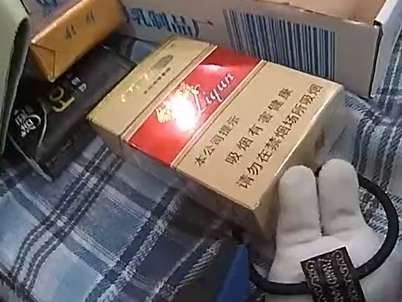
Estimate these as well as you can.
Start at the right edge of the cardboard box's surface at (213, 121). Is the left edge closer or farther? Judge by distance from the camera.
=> Farther.
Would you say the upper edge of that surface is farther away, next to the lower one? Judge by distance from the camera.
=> Yes.
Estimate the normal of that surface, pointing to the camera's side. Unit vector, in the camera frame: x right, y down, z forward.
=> (-0.32, -0.59, -0.75)
